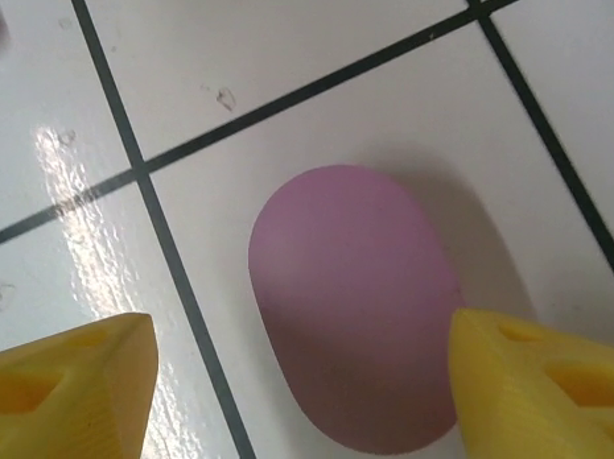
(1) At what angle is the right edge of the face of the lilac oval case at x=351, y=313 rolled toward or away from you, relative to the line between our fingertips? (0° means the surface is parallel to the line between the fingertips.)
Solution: toward me by 7°
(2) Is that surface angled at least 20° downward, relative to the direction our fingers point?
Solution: no
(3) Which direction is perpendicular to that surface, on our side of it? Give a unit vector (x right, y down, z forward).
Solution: [-0.12, -0.03, -0.99]
